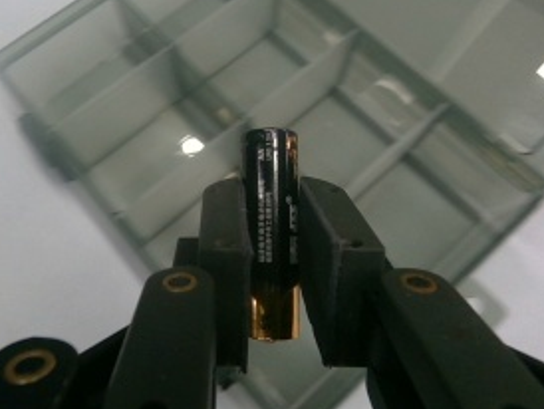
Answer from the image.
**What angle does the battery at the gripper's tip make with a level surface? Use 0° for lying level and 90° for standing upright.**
7 deg

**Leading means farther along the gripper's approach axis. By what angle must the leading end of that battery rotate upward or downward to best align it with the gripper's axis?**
Turn it down by 61 deg

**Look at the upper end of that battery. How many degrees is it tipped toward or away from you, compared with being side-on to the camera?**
Away by 7 deg

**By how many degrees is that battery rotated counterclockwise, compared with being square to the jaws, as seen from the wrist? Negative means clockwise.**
1

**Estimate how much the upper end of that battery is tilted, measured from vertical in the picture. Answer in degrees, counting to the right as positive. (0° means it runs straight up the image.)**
-2

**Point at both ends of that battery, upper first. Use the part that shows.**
(271, 129) and (277, 340)

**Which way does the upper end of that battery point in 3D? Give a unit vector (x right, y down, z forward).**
(-0.03, -0.98, 0.18)

